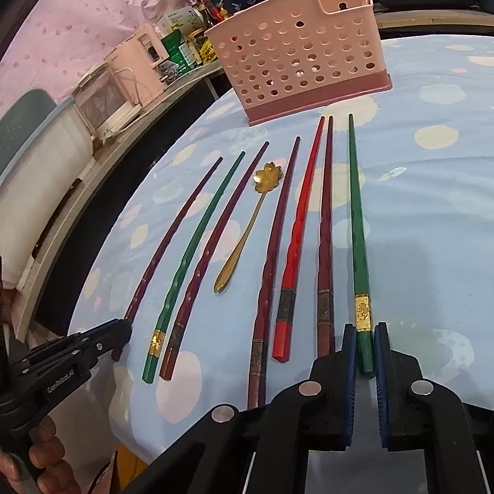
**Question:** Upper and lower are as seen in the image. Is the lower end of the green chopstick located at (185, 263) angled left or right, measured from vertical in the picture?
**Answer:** left

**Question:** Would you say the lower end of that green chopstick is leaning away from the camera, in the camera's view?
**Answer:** no

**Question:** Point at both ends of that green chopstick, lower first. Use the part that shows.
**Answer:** (147, 383) and (244, 151)

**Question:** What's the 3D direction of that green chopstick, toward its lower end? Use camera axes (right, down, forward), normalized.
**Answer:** (-0.30, 0.81, -0.51)

